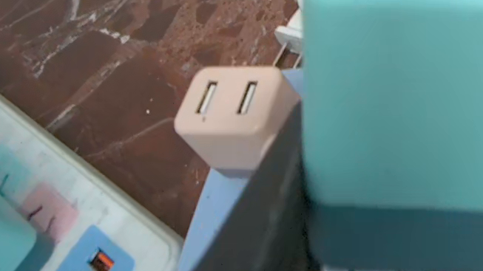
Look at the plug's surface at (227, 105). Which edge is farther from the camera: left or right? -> Left.
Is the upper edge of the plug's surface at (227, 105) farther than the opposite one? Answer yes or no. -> Yes.
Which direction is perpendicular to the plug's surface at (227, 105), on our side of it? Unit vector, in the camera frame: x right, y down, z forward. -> x=-0.45, y=-0.40, z=-0.80
